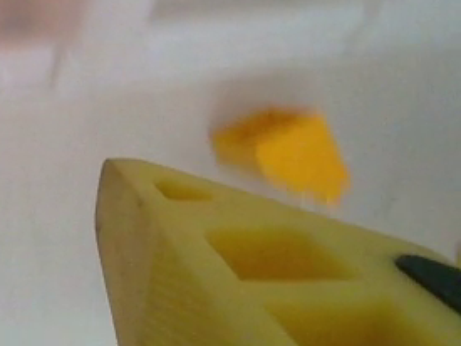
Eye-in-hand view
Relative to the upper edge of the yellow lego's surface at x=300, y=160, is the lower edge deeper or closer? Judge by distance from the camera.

deeper

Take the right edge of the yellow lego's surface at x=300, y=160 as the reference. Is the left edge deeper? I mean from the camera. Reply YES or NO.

NO

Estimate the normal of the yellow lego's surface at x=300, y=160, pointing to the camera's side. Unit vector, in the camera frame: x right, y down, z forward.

[0.53, 0.14, -0.84]

